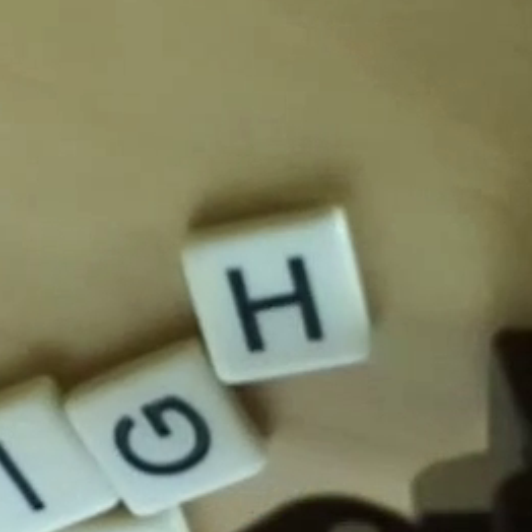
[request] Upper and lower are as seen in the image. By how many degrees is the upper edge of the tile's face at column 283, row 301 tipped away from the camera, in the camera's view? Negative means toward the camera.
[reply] -28
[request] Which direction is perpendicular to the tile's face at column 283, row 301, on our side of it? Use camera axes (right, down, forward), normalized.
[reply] x=-0.05, y=0.44, z=-0.90
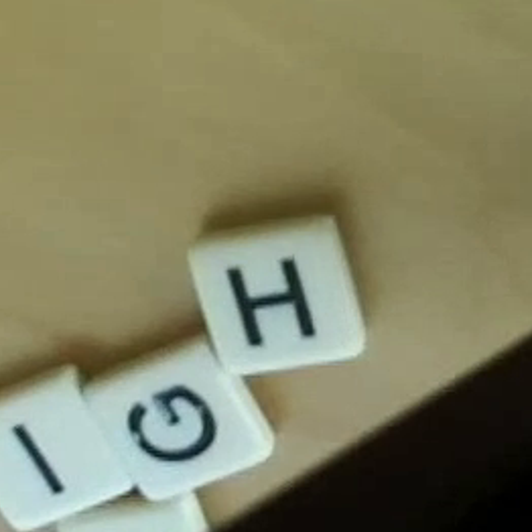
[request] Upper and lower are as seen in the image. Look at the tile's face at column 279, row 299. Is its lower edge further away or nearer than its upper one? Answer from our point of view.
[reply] further away
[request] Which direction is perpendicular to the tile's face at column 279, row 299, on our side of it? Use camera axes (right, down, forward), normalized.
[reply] x=-0.22, y=0.44, z=-0.87
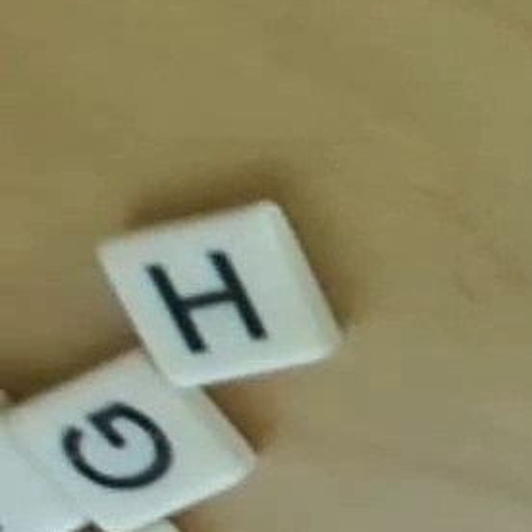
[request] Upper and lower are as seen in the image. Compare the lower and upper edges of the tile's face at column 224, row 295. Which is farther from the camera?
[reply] lower
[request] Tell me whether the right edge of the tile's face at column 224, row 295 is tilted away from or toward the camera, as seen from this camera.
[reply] toward
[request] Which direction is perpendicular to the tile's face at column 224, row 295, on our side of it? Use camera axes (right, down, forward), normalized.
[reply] x=-0.44, y=0.39, z=-0.81
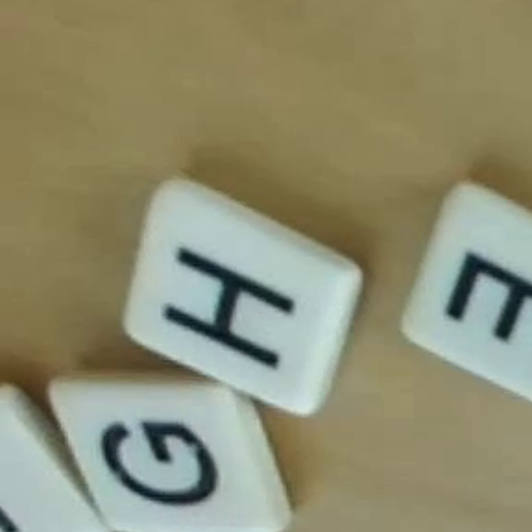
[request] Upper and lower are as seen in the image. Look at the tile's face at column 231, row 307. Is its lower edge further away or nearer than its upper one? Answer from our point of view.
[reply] further away
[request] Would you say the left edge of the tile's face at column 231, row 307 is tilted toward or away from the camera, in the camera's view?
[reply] away
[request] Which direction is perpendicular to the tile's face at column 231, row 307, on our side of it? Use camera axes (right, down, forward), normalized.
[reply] x=-0.44, y=0.35, z=-0.83
